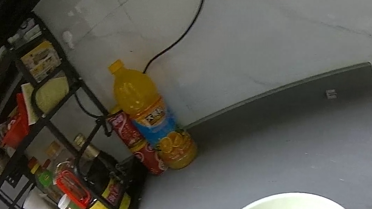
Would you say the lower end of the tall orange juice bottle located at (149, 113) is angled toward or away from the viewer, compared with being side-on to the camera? away from the viewer
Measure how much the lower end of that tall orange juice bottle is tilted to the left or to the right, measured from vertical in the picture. to the right by 35 degrees
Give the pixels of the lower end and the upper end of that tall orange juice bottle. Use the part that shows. (187, 165) and (114, 61)
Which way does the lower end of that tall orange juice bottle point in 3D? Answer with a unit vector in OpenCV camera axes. (0.53, 0.82, 0.23)
